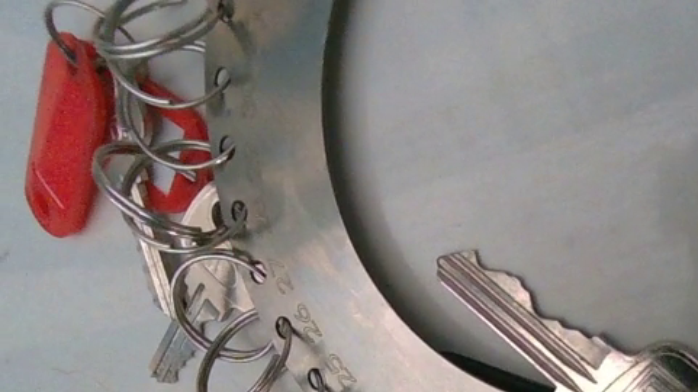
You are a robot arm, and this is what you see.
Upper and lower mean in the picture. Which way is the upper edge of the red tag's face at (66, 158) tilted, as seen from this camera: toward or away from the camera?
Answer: Toward
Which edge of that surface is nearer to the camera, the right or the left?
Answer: Right
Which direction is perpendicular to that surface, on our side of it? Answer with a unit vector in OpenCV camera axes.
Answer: x=-0.57, y=0.14, z=-0.81
